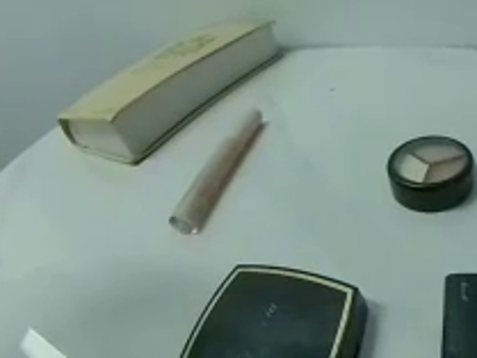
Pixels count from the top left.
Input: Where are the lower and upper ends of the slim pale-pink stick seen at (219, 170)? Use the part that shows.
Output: (179, 232) and (261, 112)
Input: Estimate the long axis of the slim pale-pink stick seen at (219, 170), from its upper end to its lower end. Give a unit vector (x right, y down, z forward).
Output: [-0.39, 0.64, -0.66]
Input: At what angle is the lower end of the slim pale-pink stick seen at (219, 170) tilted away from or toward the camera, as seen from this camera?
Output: 42 deg toward
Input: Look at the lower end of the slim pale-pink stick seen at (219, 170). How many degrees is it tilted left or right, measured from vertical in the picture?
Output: 34 deg left
